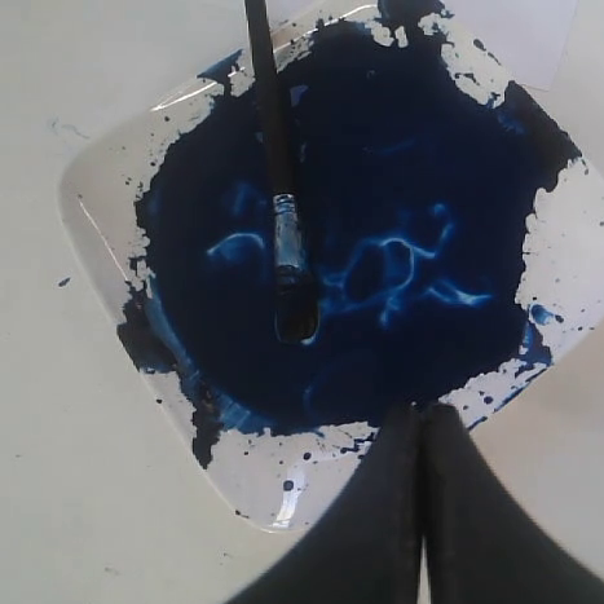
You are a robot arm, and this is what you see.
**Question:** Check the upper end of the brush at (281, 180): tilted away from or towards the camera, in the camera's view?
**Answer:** Away from the camera

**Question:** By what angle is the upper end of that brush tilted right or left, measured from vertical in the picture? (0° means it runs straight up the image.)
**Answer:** 8° left

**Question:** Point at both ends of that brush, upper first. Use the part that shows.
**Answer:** (256, 0) and (303, 342)

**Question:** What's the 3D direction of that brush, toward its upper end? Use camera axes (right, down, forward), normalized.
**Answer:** (-0.13, -0.95, 0.27)

